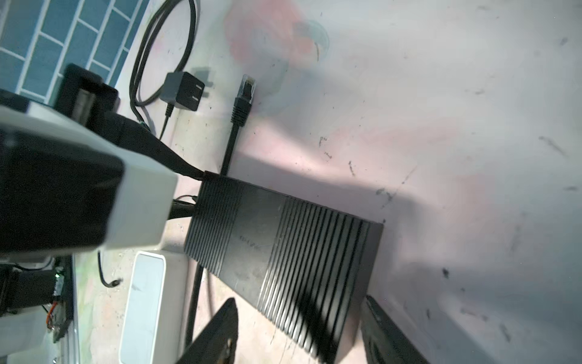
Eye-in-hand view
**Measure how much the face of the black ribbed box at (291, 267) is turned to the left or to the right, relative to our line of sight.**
left by 32 degrees

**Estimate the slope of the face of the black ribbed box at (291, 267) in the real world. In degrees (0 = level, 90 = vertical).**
3 degrees

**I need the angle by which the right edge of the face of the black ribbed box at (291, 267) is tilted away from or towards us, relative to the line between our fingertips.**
towards by 31 degrees

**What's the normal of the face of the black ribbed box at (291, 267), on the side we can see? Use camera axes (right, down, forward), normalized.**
x=-0.52, y=-0.19, z=-0.83

